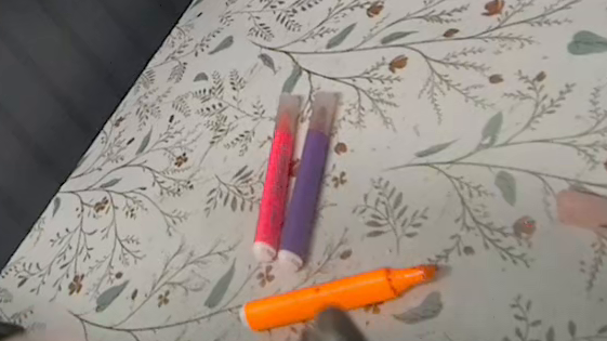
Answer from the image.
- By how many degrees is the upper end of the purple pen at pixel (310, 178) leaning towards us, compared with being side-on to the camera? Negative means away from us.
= -38
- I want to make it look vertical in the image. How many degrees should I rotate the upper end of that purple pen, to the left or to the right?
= Turn it 12 degrees left.
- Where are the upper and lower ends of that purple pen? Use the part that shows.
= (329, 91) and (289, 269)
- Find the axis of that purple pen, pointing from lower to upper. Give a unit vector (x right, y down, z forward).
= [0.21, -0.76, 0.61]
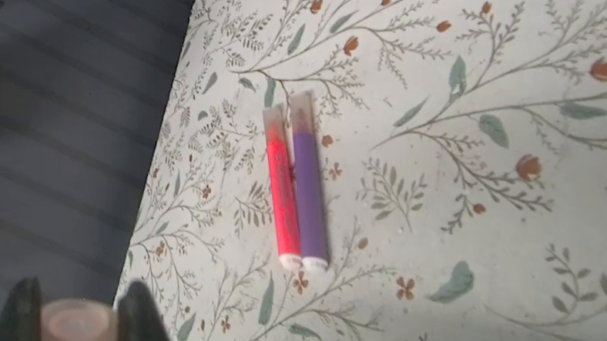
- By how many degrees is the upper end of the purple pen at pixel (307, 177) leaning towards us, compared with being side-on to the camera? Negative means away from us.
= -32
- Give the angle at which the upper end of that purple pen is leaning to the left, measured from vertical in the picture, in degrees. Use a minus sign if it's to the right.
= 5
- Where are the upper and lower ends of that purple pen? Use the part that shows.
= (299, 92) and (316, 270)
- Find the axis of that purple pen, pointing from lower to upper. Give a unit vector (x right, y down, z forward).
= [-0.03, -0.85, 0.53]
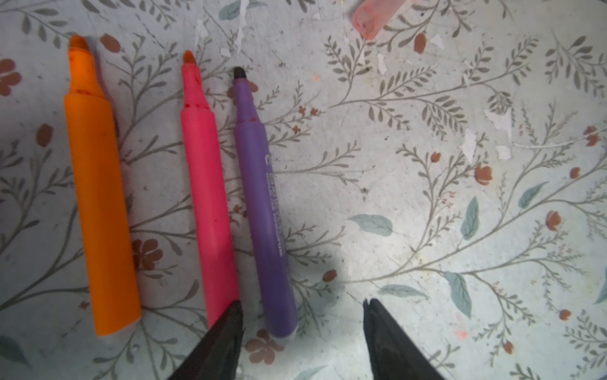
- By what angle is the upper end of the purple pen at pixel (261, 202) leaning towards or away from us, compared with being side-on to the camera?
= 2 degrees towards.
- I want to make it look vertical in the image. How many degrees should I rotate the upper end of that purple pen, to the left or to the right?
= Turn it 9 degrees right.
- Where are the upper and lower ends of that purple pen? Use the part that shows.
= (240, 67) and (284, 342)
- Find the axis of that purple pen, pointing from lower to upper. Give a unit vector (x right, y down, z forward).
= [-0.17, -0.99, -0.01]
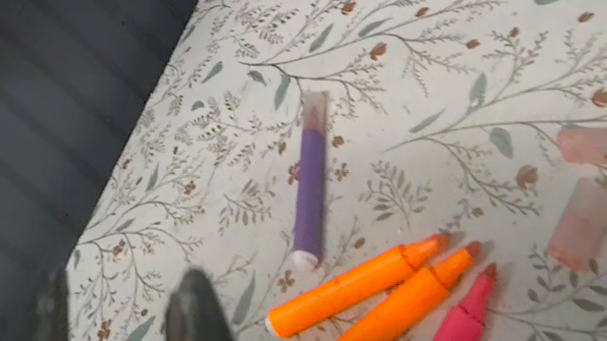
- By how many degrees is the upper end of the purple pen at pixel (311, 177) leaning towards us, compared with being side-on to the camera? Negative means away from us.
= -42
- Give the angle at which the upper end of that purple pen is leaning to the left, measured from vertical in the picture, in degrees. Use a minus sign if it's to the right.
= -3
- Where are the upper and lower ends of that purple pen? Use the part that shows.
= (315, 90) and (307, 270)
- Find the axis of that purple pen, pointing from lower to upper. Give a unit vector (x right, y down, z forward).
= [0.08, -0.74, 0.67]
